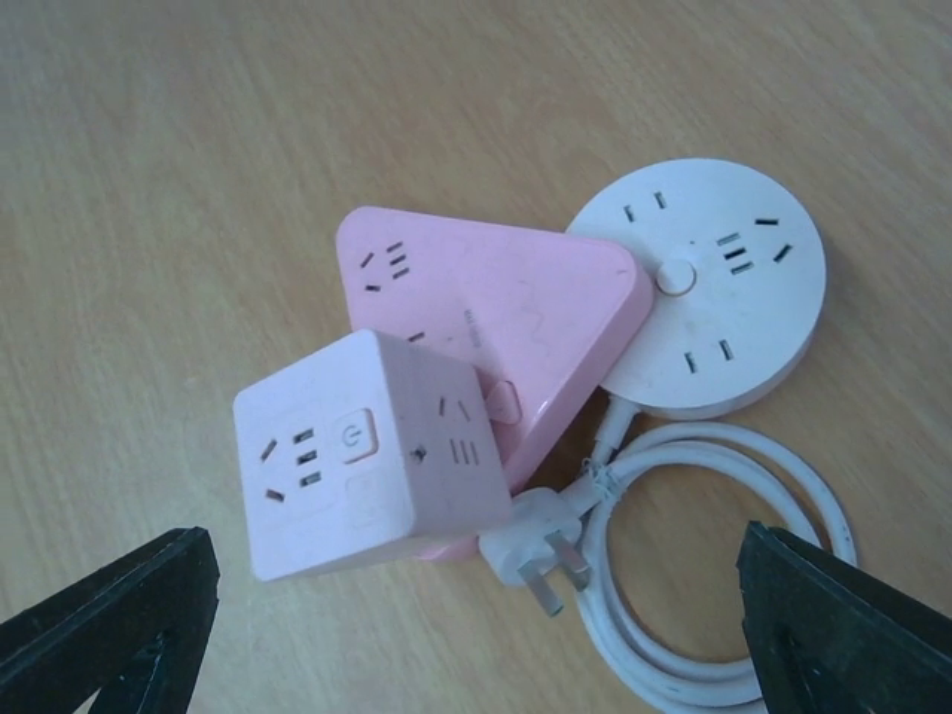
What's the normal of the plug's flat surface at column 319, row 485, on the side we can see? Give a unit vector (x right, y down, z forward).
(-0.46, -0.19, -0.87)
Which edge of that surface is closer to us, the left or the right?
right
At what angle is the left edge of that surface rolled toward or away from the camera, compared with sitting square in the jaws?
27° away
